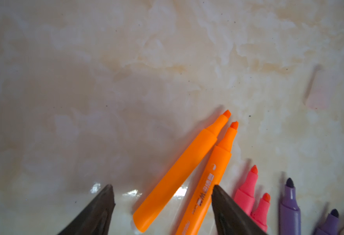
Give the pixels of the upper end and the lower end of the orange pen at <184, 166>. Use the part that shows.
<229, 111> and <132, 229>

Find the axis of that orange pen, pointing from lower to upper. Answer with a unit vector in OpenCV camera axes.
[0.67, -0.73, 0.14]

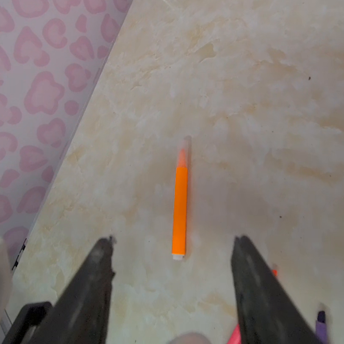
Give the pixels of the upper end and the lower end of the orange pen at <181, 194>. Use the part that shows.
<184, 136> and <177, 260>

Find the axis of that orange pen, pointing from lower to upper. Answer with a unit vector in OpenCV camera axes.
[0.07, -0.96, 0.28]

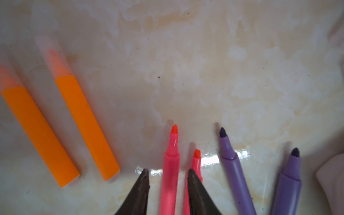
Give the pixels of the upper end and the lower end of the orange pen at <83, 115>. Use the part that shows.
<44, 36> and <114, 179>

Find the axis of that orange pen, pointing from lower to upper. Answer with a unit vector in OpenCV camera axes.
[-0.44, -0.90, -0.06]

